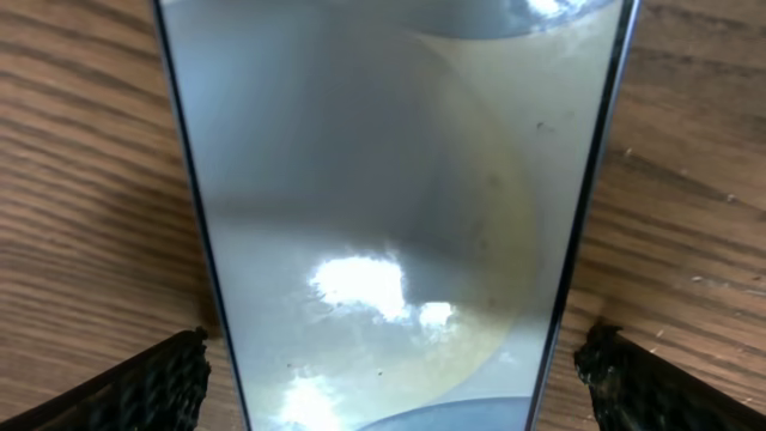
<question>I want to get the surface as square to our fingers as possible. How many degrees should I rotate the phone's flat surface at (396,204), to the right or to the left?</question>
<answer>Turn it right by 2 degrees</answer>
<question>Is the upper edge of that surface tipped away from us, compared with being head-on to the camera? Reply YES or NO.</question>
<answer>NO</answer>
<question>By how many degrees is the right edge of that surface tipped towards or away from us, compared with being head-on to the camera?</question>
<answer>Towards by 1 degree</answer>
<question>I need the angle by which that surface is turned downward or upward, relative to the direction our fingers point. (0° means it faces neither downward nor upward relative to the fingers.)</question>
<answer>Up by 3 degrees</answer>
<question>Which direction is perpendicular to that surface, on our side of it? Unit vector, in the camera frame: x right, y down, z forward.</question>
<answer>[-0.05, 0.40, -0.92]</answer>
